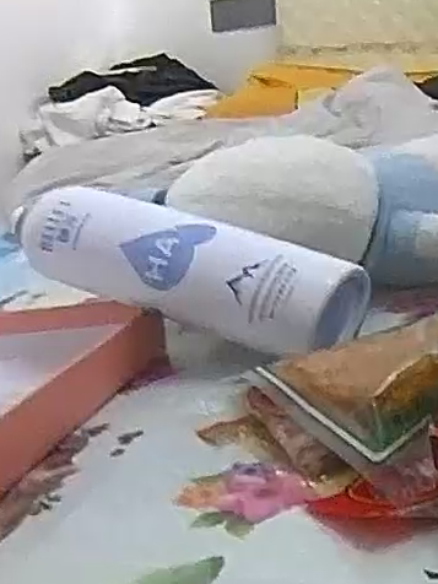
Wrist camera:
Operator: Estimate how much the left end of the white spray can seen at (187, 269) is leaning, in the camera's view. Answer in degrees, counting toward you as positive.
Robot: -35
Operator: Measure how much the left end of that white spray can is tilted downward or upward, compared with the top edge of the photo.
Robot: 19 degrees upward.
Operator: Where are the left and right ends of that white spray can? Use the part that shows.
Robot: (16, 217) and (357, 331)
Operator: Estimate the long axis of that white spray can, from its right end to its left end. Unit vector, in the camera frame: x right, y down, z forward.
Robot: [-0.79, -0.31, 0.52]
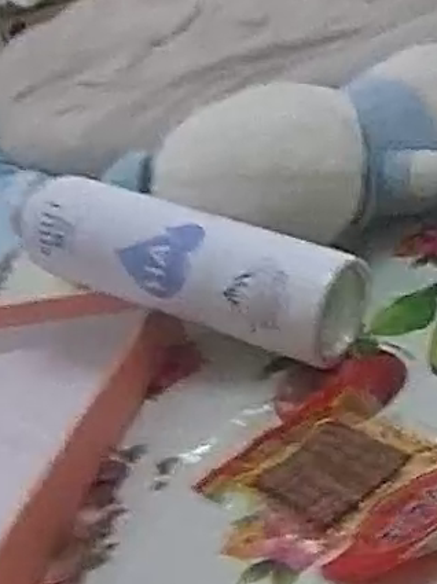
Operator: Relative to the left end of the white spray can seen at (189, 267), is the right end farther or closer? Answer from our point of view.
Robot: Closer.
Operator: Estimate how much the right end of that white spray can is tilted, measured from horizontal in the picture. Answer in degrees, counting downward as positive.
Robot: 18
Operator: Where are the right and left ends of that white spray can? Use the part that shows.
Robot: (364, 325) and (15, 210)
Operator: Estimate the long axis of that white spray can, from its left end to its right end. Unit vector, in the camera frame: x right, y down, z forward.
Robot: [0.82, 0.28, -0.51]
